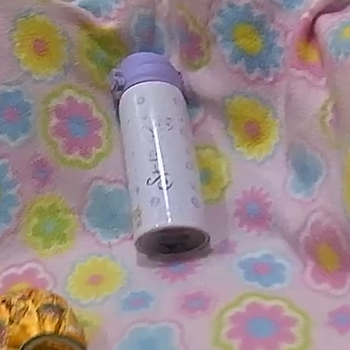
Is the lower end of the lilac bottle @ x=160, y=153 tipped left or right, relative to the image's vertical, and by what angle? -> right by 11°
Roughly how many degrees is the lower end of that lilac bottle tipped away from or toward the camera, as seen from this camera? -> toward by 35°
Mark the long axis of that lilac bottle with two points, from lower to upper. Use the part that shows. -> x=178, y=255 and x=137, y=52
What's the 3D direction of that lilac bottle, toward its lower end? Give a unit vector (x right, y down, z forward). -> [0.15, 0.84, -0.52]
